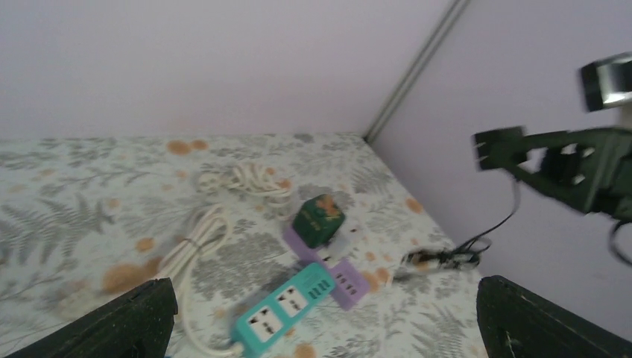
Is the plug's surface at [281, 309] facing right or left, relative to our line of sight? Right.
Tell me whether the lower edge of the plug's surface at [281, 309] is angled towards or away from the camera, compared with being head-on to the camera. Towards the camera.
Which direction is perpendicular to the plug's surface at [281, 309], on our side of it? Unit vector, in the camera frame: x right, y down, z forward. (0.41, -0.69, -0.60)
